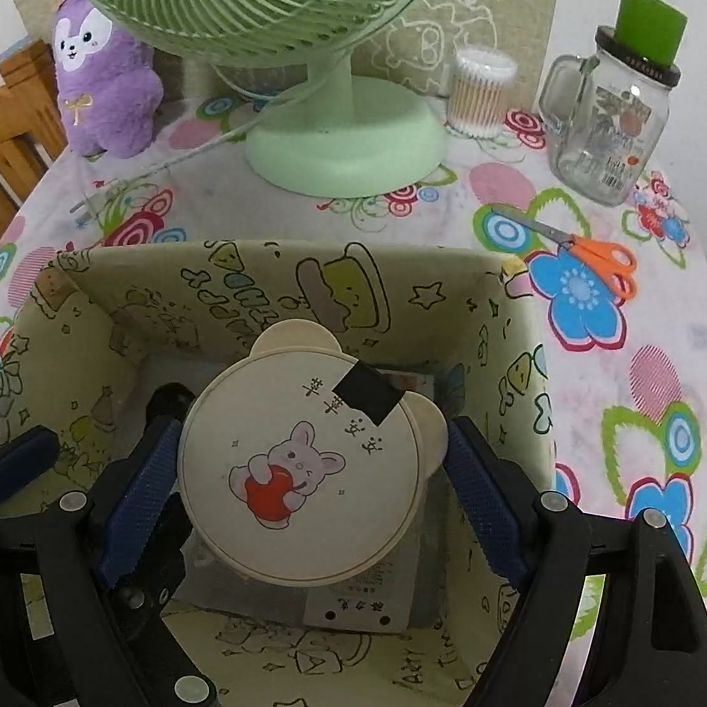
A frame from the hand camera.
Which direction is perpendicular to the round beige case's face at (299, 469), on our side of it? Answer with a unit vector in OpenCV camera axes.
[0.09, -0.26, -0.96]
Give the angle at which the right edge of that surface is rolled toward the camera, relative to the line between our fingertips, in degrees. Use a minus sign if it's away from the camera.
1
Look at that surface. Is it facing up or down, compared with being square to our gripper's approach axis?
up
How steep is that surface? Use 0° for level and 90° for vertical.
11°
